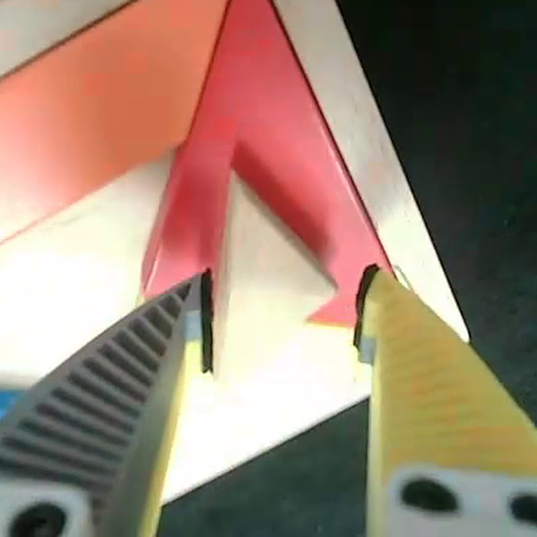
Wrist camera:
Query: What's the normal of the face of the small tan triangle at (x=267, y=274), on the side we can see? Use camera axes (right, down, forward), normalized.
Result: (0.19, 0.50, -0.84)
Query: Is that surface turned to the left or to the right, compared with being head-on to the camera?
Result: to the right
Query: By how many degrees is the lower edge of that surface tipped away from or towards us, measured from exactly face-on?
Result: away from us by 31 degrees
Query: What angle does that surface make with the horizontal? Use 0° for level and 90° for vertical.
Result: 4 degrees
